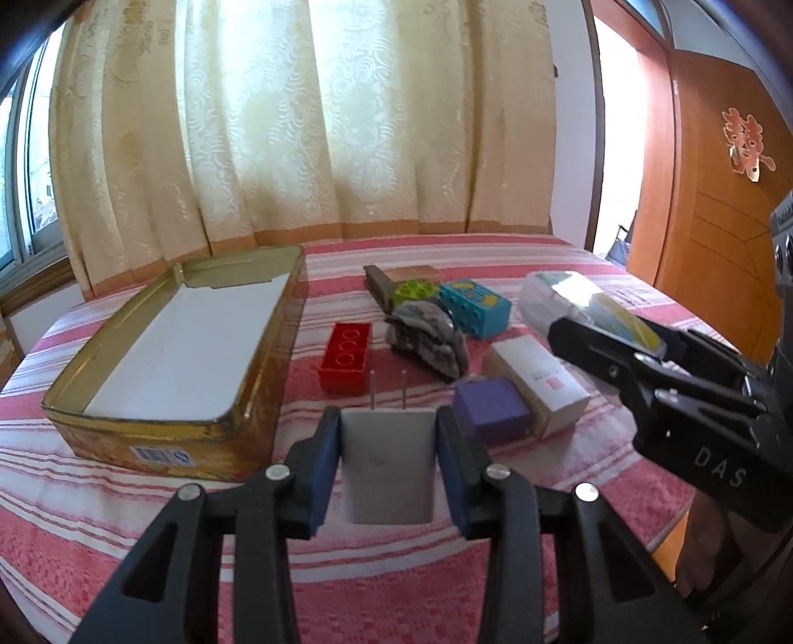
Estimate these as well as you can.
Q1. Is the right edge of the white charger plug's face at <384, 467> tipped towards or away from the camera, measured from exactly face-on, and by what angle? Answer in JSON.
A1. {"direction": "towards", "degrees": 2}

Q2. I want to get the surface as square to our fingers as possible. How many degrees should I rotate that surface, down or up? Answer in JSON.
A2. {"turn": "down", "degrees": 22}

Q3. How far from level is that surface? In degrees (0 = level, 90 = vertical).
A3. 50 degrees.

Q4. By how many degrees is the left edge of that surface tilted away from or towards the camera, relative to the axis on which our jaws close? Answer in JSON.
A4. {"direction": "away", "degrees": 2}

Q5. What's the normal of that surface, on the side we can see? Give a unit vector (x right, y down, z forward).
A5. x=0.01, y=-0.16, z=-0.99

